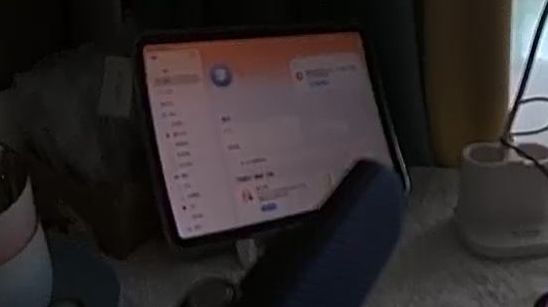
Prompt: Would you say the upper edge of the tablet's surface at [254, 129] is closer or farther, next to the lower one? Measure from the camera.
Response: Farther.

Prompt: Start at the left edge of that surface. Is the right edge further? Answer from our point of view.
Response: Yes.

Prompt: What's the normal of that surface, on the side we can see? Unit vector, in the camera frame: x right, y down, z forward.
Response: [0.32, -0.14, -0.93]

